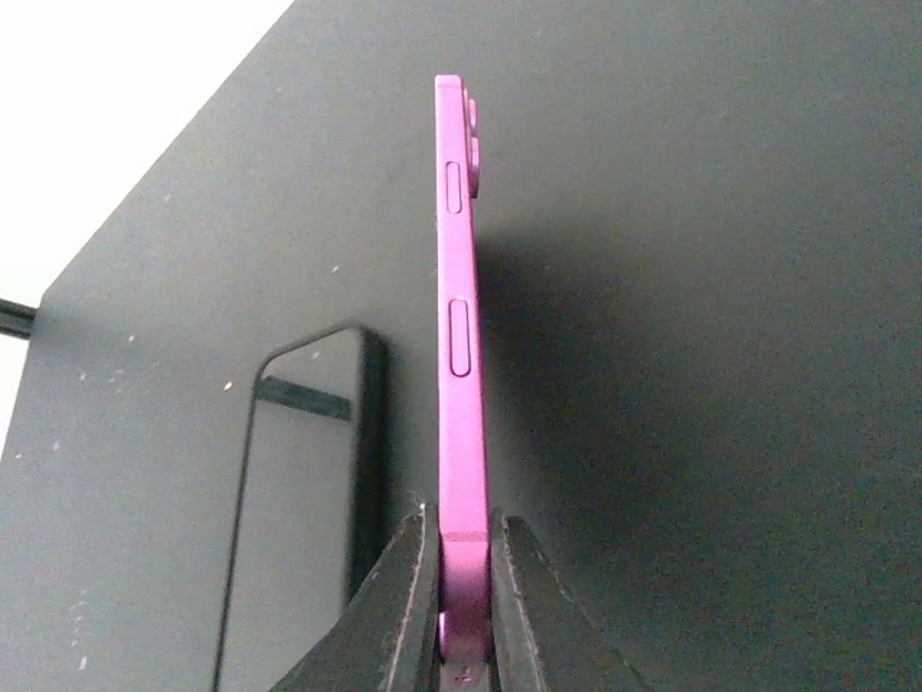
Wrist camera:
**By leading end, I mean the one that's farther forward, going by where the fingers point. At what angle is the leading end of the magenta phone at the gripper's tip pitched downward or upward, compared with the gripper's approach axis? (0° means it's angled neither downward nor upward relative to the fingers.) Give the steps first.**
Ends: upper (454, 75); lower (468, 685)
Axis, lower to upper (right, down, forward): x=-0.02, y=-0.84, z=0.54
Fingers: x=0.02, y=-0.43, z=0.90
Result: 32° up

